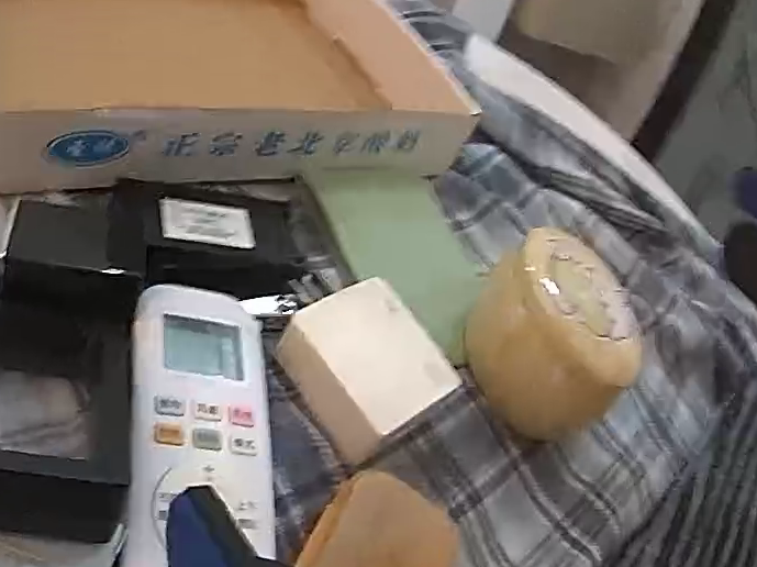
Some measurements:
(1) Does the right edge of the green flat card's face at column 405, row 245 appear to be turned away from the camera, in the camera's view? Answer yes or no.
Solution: yes
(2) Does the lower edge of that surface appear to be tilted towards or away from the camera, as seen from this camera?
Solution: towards the camera
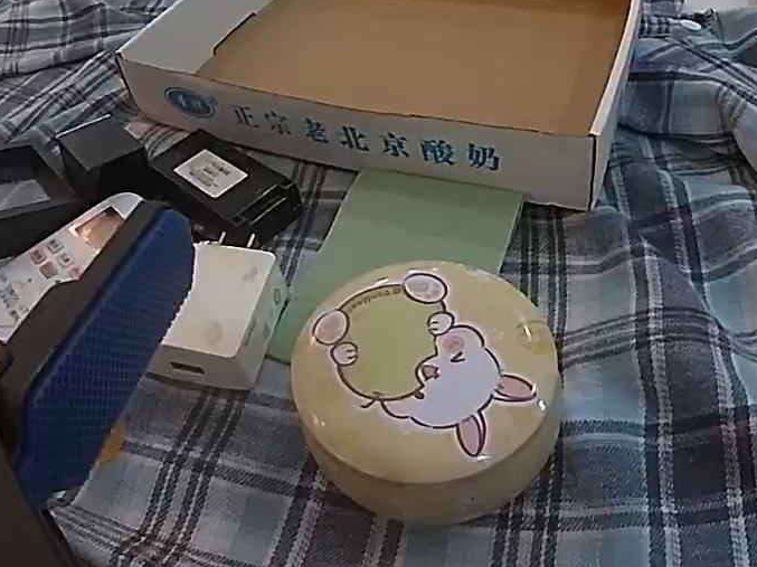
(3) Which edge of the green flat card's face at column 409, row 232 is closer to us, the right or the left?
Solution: the right edge
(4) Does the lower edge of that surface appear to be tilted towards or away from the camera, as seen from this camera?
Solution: towards the camera
